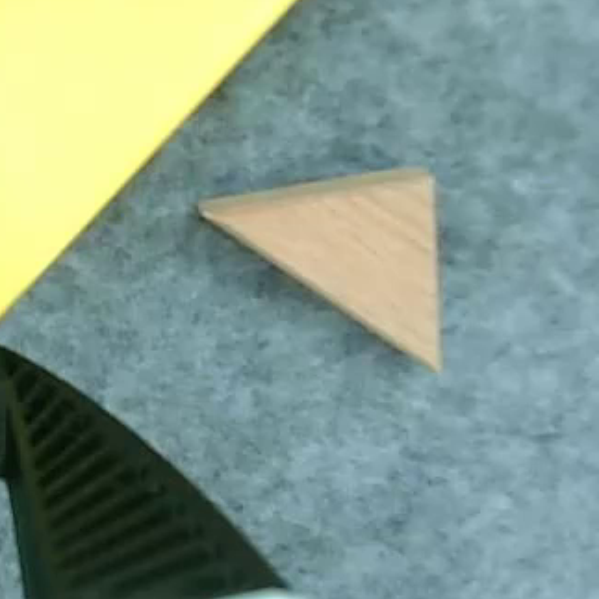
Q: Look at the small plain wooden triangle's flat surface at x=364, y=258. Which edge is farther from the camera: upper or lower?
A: Lower.
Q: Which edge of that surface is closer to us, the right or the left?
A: Left.
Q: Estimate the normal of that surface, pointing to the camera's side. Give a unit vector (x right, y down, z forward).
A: [0.23, 0.42, -0.88]
